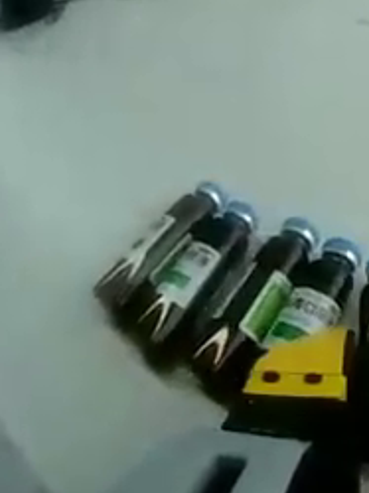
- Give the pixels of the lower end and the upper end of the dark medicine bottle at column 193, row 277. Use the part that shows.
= column 140, row 351 and column 248, row 205
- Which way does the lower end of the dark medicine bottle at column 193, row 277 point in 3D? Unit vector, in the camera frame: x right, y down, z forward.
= (-0.60, 0.72, -0.35)
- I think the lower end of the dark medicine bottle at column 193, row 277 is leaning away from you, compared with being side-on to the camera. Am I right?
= nope
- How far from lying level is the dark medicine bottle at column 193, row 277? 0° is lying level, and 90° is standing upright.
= 2°
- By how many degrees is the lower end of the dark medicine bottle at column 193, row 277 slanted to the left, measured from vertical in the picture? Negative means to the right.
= 36
